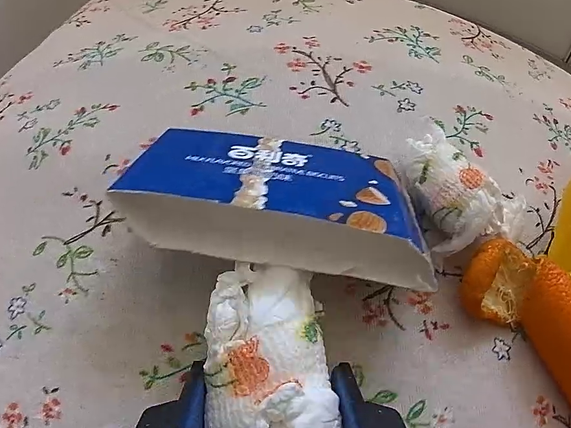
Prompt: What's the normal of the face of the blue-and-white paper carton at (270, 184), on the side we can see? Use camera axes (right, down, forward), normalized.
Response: x=0.11, y=-0.83, z=-0.54

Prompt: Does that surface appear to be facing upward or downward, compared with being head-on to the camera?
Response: Up.

